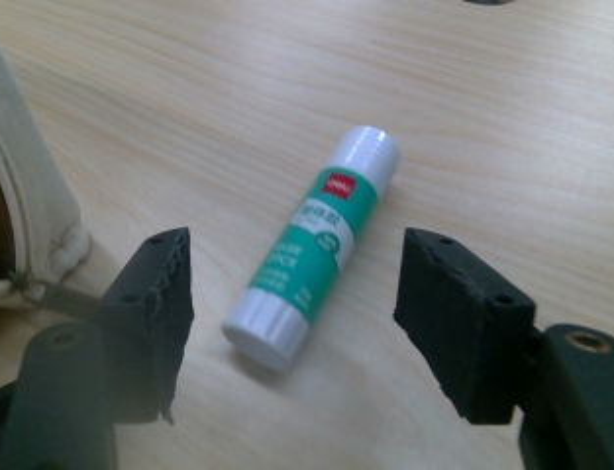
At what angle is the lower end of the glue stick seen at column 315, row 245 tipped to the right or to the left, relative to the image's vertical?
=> left by 30 degrees
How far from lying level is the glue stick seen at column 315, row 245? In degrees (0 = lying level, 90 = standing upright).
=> 2 degrees
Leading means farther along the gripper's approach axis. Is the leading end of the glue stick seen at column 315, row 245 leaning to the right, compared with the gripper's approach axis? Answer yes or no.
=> yes
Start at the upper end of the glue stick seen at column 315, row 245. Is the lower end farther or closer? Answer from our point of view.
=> closer
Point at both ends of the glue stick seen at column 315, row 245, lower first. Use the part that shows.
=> column 250, row 356 and column 382, row 131
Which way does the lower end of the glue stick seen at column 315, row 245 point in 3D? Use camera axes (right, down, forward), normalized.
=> x=-0.45, y=0.75, z=-0.48
